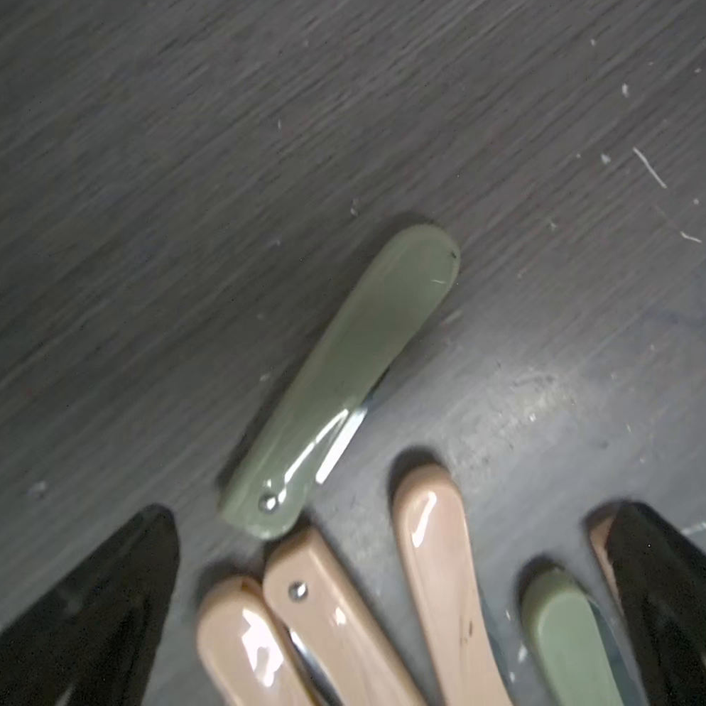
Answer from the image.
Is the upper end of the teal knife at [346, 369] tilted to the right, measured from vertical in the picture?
Yes

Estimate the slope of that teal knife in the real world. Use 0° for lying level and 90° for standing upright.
0°

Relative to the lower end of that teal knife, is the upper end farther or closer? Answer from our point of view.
Closer

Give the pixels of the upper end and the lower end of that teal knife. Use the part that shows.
[437, 225] and [243, 534]

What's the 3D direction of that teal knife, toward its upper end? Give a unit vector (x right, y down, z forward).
(0.56, -0.82, -0.14)

